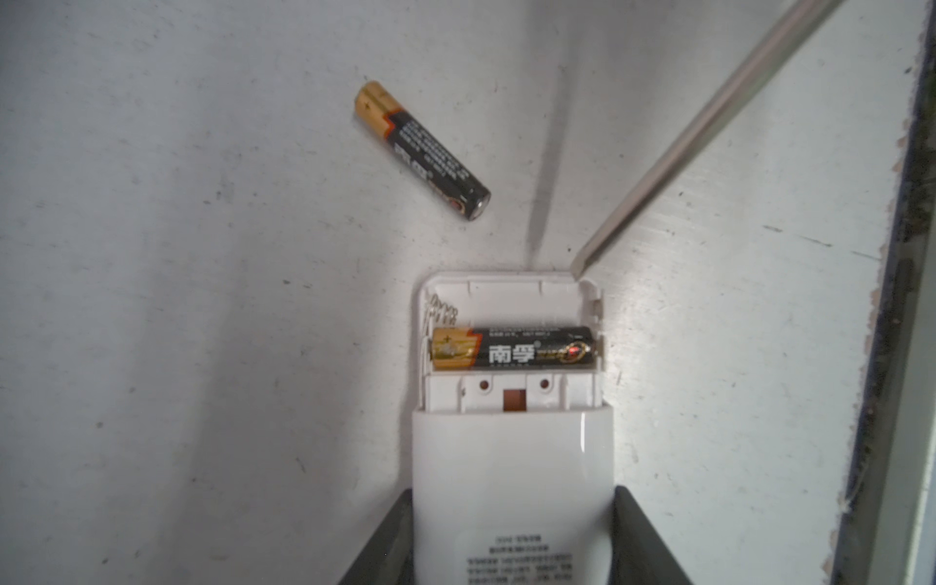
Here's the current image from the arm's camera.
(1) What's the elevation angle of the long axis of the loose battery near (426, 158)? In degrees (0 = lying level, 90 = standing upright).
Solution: 2 deg
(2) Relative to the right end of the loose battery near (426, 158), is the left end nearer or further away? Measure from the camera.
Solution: Further away
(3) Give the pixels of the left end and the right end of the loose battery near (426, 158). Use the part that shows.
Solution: (359, 90) and (482, 213)
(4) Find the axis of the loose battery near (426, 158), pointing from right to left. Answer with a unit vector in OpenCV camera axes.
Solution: x=-0.73, y=-0.68, z=0.13
